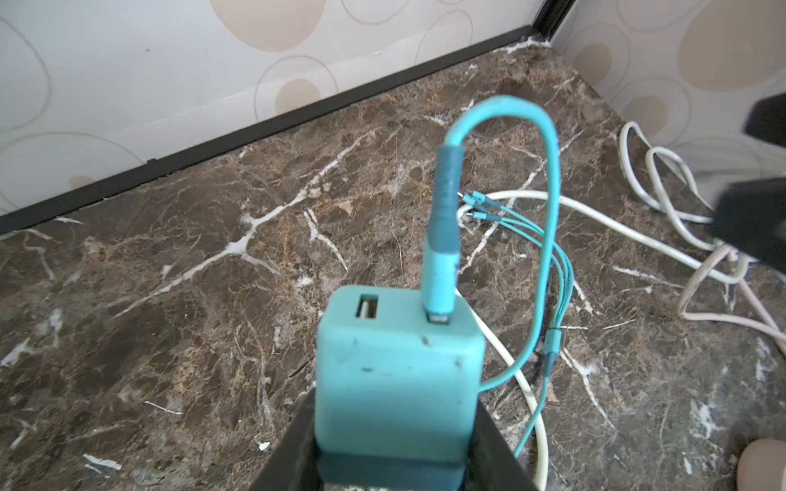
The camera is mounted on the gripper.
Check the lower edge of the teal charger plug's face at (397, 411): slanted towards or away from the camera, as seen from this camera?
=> Away from the camera.
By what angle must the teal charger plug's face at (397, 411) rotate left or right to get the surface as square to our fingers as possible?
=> Turn it right by 3°.
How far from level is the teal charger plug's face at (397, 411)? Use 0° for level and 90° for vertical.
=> 36°.
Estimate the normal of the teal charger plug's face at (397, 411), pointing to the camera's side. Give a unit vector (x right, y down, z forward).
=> [-0.03, 0.23, -0.97]
